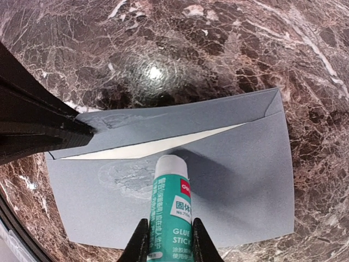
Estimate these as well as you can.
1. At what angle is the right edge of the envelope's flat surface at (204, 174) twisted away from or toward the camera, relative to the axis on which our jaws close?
15 deg toward.
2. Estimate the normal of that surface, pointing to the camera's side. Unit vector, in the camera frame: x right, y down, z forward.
[-0.24, 0.03, -0.97]
